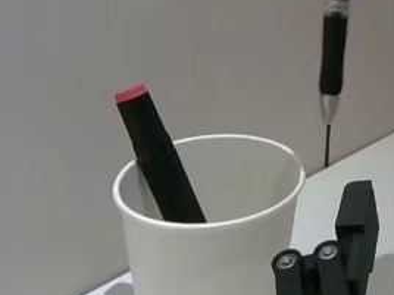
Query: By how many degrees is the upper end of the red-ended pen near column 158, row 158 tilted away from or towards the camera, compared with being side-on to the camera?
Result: Towards the camera by 9°.
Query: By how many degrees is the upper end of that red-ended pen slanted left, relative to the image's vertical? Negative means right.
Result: 24
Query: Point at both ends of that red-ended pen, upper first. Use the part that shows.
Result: column 128, row 88 and column 190, row 229
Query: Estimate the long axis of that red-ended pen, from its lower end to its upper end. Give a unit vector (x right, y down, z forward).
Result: (-0.40, -0.90, -0.16)
